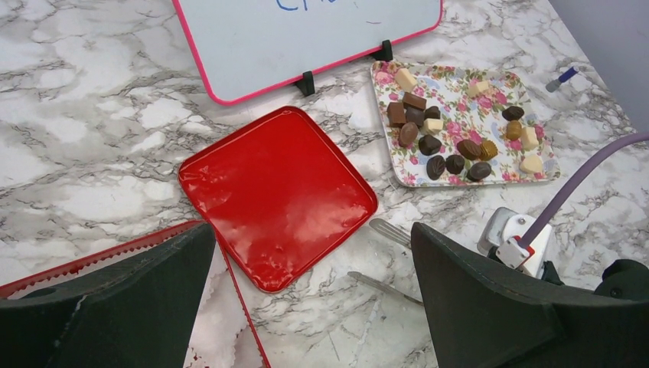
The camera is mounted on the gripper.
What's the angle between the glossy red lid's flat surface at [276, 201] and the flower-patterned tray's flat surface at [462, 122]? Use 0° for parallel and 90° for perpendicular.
1 degree

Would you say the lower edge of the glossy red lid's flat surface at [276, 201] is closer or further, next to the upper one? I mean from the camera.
Closer

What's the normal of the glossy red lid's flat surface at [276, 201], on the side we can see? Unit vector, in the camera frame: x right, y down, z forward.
[0.24, -0.38, -0.89]

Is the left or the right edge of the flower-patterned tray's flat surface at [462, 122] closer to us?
The left edge

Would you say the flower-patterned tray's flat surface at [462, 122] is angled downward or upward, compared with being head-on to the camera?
Upward

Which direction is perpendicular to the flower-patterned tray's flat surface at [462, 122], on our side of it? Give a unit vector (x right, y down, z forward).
[0.25, -0.39, -0.89]

